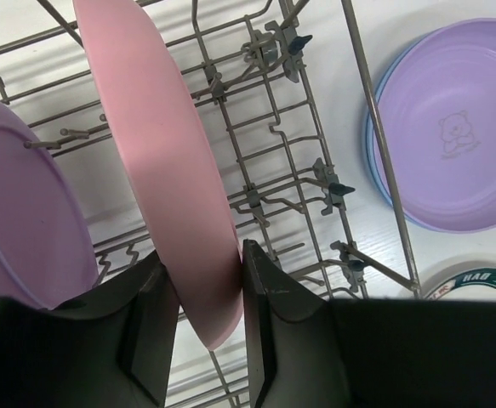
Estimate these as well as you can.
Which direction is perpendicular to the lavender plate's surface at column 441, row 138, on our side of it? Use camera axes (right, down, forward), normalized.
(0.17, 0.12, -0.98)
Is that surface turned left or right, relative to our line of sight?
Right
